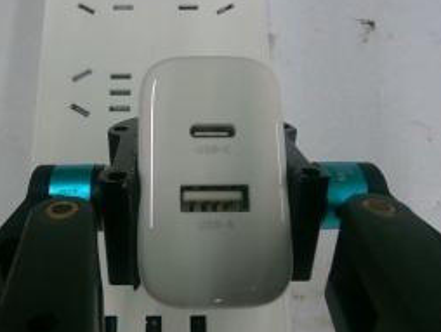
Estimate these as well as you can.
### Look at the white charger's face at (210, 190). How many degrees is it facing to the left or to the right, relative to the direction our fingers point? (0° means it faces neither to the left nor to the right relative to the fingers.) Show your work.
Normal (right, down, forward): (0.11, -0.25, -0.96)
Fingers: (-0.14, -0.30, 0.94)
Result: 2 degrees left.

